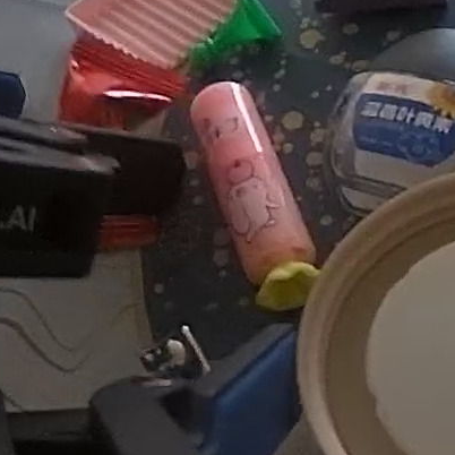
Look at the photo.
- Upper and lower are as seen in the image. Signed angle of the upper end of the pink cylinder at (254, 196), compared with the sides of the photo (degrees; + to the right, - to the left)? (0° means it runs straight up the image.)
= -20
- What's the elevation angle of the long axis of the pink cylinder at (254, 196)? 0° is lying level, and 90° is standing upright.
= 5 deg
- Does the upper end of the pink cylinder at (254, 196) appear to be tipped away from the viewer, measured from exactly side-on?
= yes
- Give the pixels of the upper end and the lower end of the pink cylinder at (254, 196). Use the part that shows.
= (215, 83) and (296, 308)
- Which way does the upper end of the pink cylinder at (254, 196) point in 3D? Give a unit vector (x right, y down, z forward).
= x=-0.27, y=-0.81, z=0.53
